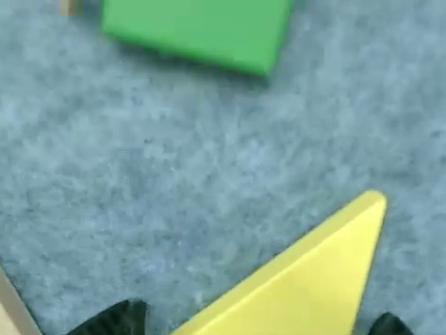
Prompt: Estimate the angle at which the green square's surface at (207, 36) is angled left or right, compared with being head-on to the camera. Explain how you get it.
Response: Normal (right, down, forward): (0.09, 0.28, -0.95)
Result: 3 degrees right.

